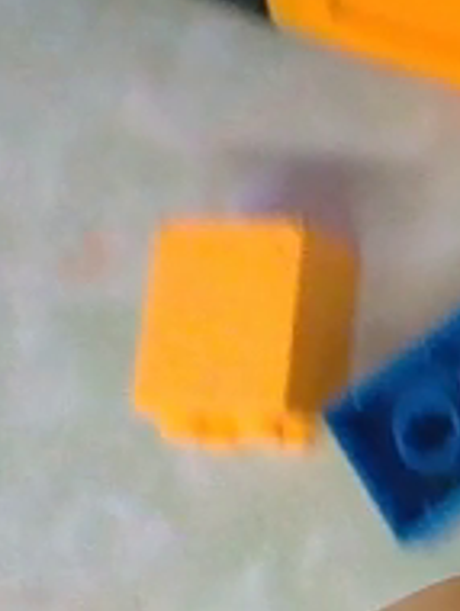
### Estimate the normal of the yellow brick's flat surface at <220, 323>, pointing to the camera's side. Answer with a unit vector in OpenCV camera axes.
(-0.43, -0.20, -0.88)

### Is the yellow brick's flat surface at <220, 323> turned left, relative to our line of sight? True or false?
true

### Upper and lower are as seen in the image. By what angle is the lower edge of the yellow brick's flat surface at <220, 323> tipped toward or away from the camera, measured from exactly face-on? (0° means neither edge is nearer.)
12° toward

